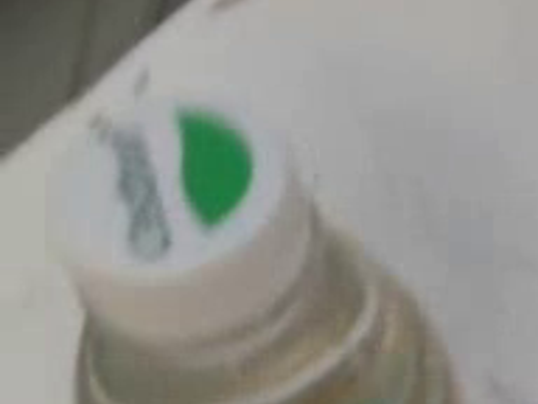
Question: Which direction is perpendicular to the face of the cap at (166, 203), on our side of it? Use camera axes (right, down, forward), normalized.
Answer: x=-0.23, y=-0.58, z=-0.78

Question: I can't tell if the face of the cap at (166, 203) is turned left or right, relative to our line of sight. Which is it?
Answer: left

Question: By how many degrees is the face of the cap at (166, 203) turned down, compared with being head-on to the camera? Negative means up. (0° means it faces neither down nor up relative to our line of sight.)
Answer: -37

